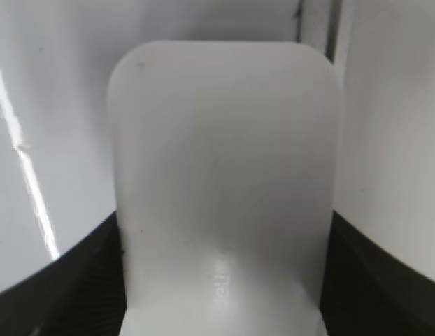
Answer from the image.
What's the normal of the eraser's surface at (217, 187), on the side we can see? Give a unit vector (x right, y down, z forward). (0.01, 0.32, -0.95)
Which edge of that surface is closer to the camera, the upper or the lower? upper
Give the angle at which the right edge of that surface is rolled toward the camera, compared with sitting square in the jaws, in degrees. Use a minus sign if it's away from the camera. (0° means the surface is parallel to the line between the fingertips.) 0
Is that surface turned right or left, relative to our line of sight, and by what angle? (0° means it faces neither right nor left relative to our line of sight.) 0°
